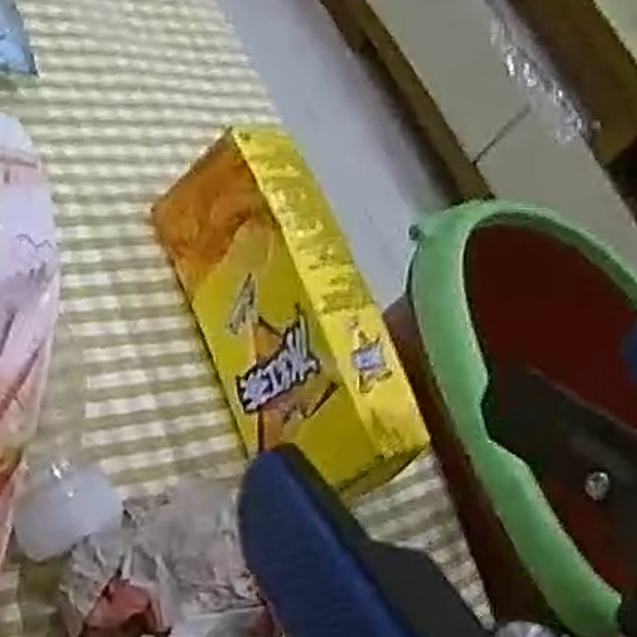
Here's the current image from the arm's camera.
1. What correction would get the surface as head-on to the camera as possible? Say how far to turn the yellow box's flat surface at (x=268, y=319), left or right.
Turn it 42° right
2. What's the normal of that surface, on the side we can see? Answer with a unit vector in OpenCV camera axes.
[-0.63, 0.09, -0.77]
